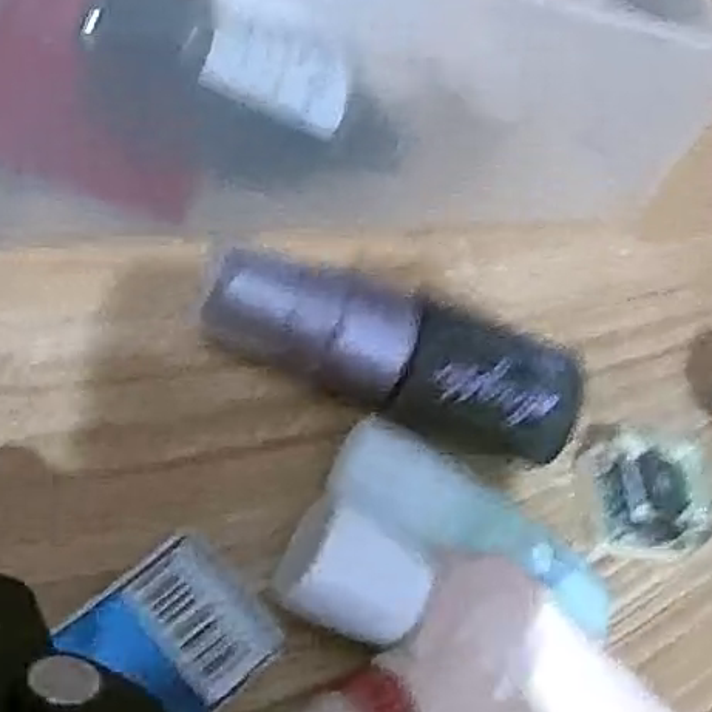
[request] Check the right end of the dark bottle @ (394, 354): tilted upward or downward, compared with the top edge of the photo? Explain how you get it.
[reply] Ends: right (575, 427); left (208, 283)
Result: Down.
